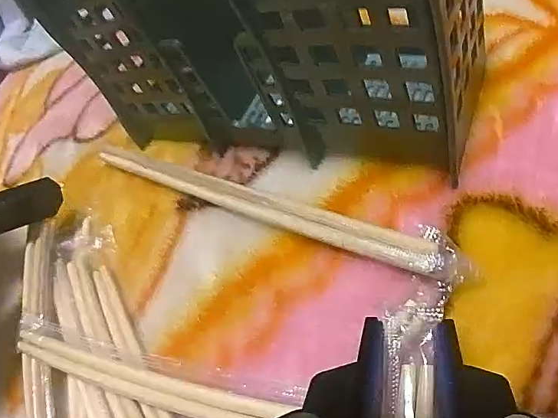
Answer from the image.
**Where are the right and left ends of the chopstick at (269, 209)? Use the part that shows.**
(442, 265) and (100, 150)

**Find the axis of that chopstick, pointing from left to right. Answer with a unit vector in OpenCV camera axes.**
[0.78, 0.25, -0.58]

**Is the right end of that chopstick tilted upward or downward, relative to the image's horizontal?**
Down

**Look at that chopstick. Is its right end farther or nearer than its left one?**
Nearer

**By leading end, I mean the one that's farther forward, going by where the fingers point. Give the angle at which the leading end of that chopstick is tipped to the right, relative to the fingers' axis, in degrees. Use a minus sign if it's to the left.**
-66

